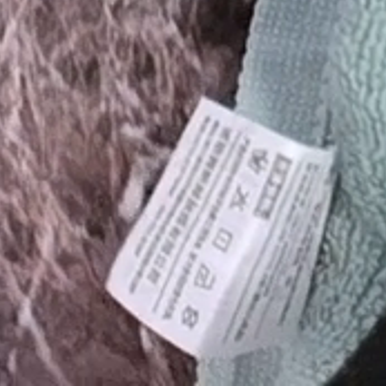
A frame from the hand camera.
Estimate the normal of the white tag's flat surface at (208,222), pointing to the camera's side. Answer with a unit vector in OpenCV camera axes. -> (-0.55, -0.15, -0.82)
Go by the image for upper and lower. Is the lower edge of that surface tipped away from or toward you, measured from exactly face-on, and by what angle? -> 8° toward
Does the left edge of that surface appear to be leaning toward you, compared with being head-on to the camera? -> no
